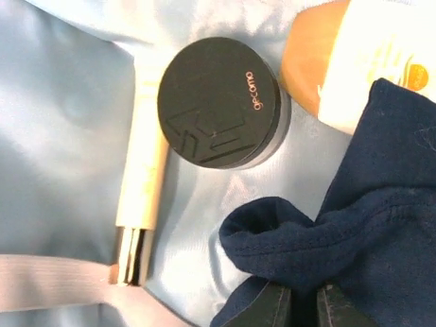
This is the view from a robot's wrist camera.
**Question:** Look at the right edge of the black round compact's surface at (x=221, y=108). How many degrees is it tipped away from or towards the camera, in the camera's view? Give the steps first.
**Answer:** Normal (right, down, forward): [-0.42, -0.05, -0.91]
Result: Towards the camera by 25°

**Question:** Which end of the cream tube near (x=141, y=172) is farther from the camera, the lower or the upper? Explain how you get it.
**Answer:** Ends: lower (x=132, y=285); upper (x=152, y=53)
Axis, upper to lower (right, down, forward): [-0.06, 0.94, -0.33]
Result: The upper end

